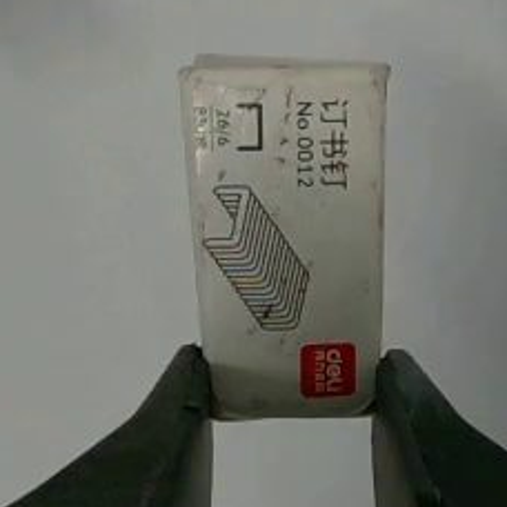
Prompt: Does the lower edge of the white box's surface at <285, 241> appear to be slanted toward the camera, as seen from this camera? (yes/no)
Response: No.

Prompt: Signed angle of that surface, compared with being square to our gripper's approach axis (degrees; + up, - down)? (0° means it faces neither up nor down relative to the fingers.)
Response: 38

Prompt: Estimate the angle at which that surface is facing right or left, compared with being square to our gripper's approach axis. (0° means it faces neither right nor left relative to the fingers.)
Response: 3 deg right.

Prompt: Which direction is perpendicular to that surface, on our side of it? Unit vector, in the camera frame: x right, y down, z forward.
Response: x=-0.02, y=0.21, z=-0.98

